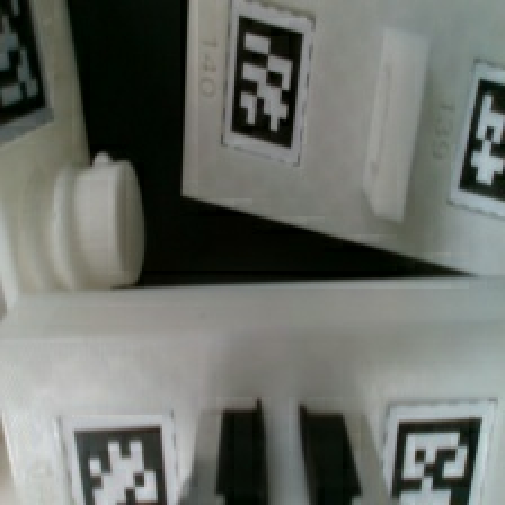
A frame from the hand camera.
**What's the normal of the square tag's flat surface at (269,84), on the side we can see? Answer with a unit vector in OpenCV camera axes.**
x=-0.06, y=0.31, z=-0.95

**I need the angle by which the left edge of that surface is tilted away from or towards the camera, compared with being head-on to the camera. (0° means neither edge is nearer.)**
away from the camera by 1 degree

